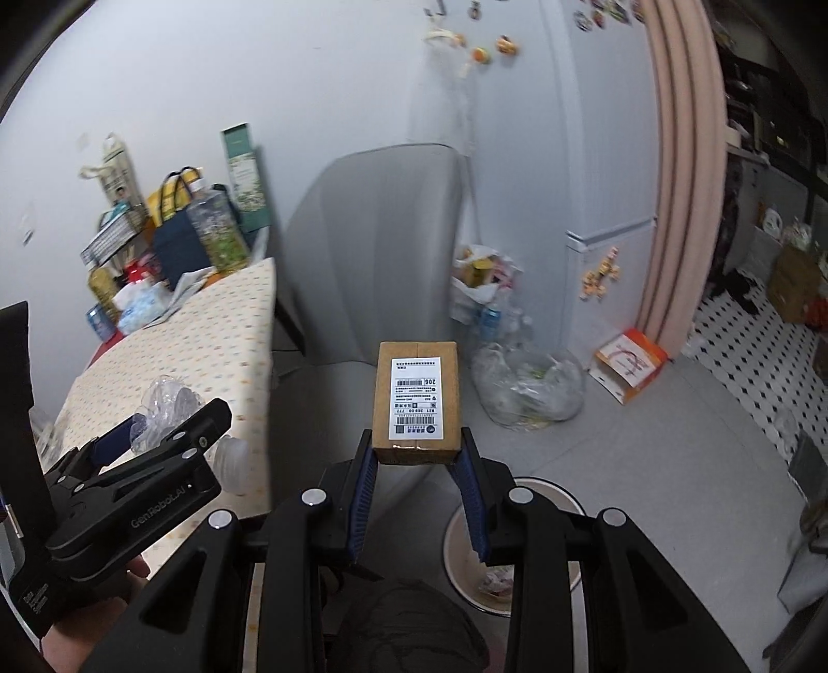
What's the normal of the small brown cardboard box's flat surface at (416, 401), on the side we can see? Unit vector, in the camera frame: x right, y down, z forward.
(0.00, -0.59, -0.81)
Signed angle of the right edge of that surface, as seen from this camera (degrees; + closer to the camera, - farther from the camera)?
-1
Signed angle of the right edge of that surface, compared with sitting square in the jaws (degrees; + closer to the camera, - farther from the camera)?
0
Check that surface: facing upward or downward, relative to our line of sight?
Up
